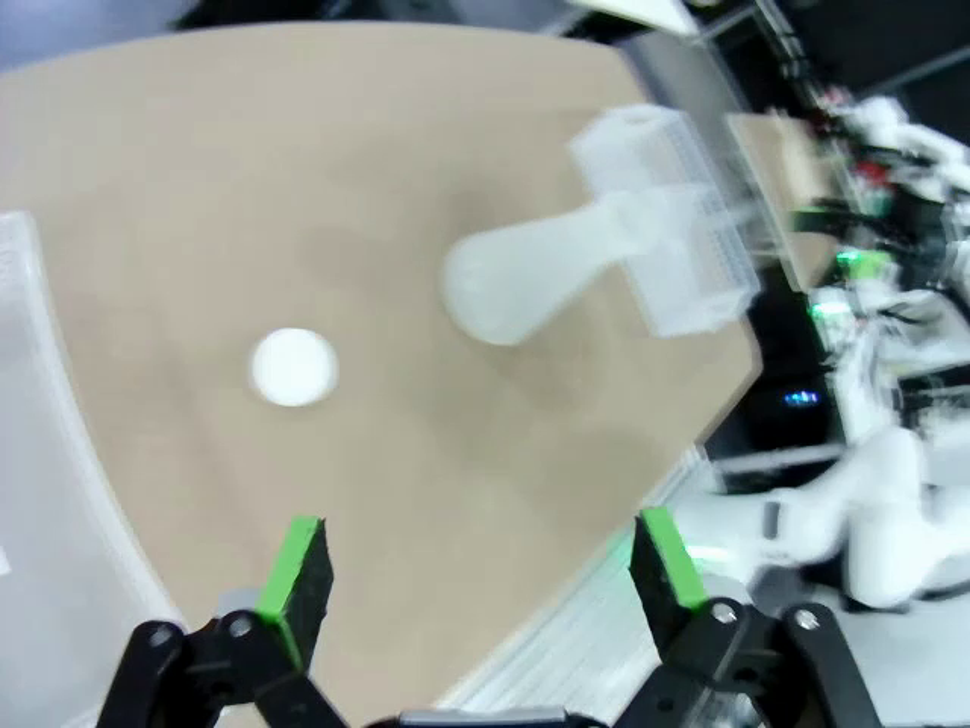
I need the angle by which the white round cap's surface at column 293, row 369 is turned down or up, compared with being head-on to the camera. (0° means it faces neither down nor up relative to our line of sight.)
12 degrees up.
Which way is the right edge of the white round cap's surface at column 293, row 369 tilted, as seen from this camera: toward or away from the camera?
Away.
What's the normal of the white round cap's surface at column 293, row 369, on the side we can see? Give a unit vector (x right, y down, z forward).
[0.62, -0.21, -0.76]
